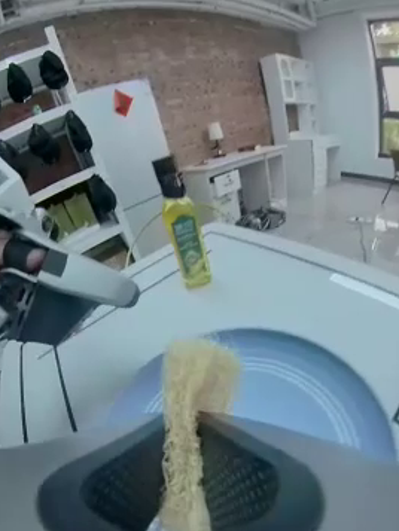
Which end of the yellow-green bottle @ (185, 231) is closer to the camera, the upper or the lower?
upper
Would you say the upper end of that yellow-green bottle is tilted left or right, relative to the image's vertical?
left
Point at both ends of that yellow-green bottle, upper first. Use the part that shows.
(167, 175) and (201, 285)
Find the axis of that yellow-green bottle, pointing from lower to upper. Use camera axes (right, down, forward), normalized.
(-0.25, -0.86, -0.45)
